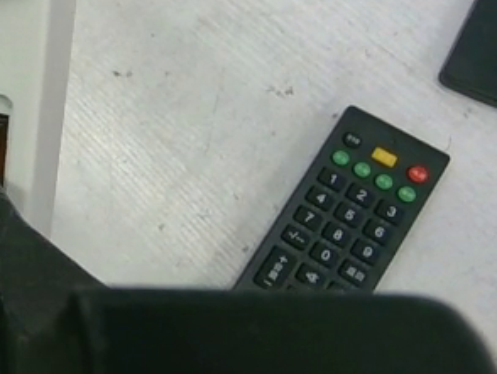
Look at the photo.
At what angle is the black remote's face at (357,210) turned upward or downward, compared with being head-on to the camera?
15° upward
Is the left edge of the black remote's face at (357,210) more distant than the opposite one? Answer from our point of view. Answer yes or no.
no
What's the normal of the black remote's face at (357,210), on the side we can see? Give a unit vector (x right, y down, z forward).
(0.17, -0.28, -0.95)
